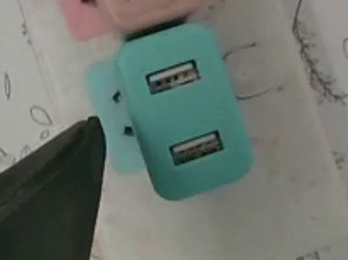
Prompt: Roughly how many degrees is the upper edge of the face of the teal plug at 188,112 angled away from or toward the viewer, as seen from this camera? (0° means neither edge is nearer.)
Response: toward by 3°

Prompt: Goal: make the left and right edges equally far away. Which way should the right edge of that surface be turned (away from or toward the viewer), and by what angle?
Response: turn it toward the viewer by 6°

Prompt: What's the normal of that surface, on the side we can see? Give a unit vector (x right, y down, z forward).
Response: (0.08, 0.07, -0.99)

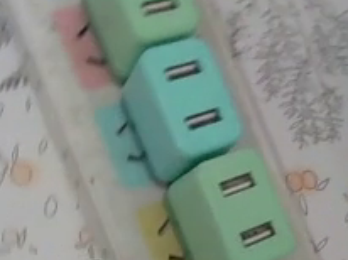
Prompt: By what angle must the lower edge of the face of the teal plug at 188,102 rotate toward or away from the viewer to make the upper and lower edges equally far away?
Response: turn it away from the viewer by 21°

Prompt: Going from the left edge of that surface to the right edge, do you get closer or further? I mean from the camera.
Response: further

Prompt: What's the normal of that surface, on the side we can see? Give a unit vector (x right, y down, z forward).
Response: (0.25, -0.31, -0.92)

